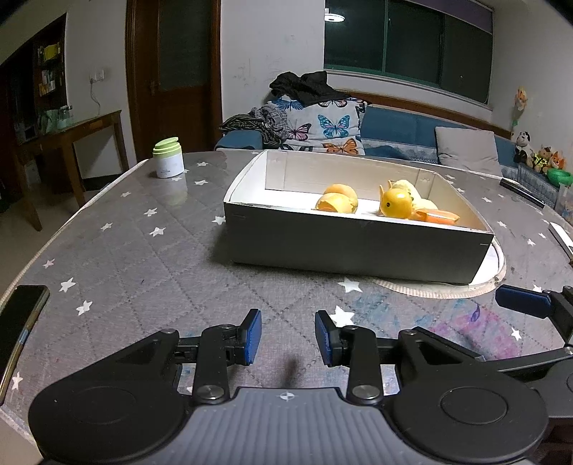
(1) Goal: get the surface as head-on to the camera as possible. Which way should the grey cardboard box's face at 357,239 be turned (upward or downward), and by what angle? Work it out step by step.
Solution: Normal (right, down, forward): (-0.12, 0.57, -0.81)
Result: turn it 36° upward
